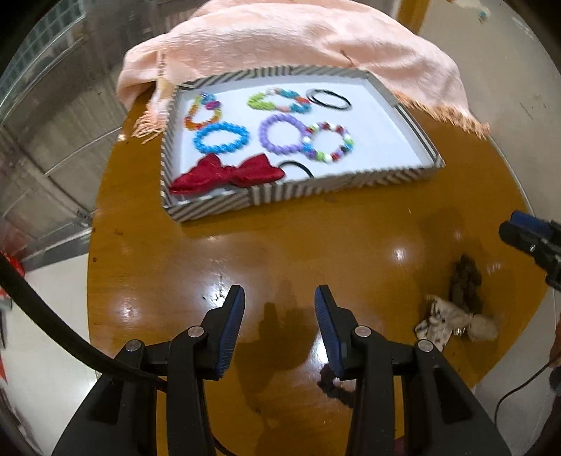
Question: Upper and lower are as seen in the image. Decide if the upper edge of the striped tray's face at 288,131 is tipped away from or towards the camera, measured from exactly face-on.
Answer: away

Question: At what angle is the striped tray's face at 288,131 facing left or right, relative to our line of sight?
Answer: 7 deg right

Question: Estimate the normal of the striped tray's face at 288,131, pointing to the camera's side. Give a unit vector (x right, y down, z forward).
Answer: x=0.05, y=-0.37, z=-0.93

